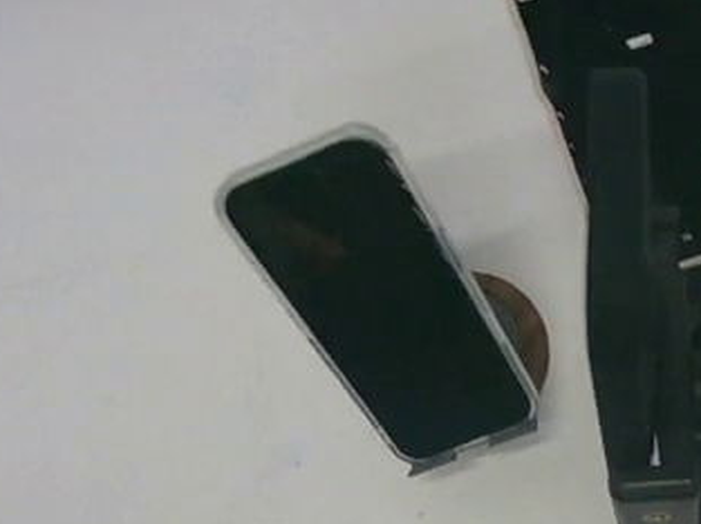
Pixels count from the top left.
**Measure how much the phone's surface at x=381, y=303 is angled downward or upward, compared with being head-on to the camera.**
29 deg downward

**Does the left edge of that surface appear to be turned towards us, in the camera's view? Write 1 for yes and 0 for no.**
0

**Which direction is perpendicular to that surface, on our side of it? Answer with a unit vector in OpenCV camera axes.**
(-0.15, 0.44, -0.88)

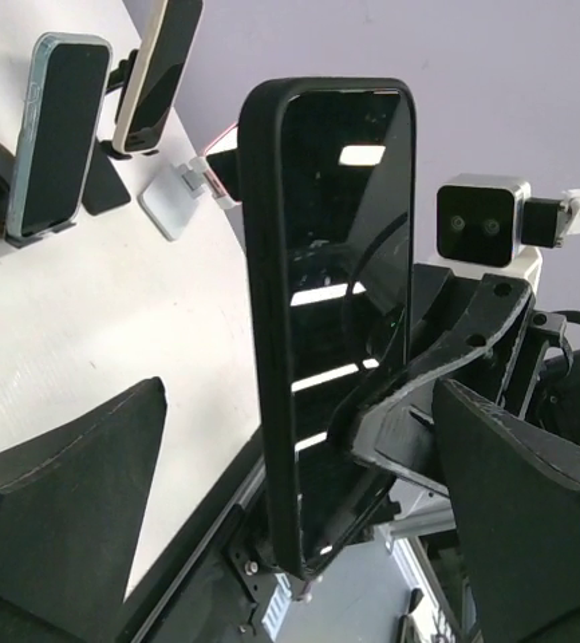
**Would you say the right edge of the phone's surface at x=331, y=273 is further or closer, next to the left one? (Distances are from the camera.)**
further

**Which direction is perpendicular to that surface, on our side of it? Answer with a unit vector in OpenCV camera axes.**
(0.75, 0.23, -0.62)

